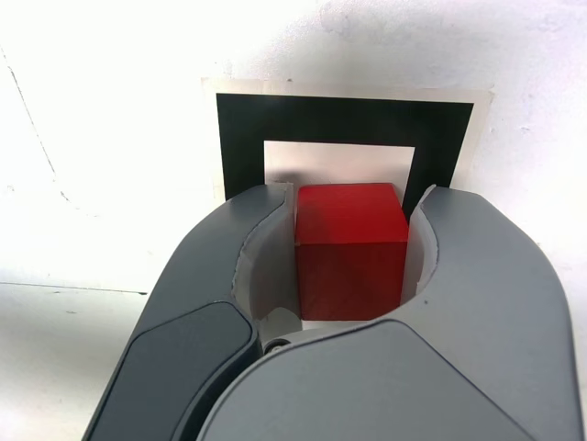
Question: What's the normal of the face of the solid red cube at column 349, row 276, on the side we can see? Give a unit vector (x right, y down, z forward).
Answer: [-0.06, 0.49, -0.87]

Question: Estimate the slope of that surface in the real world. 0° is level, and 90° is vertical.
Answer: 4°

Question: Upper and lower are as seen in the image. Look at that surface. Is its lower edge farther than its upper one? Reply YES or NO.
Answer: YES

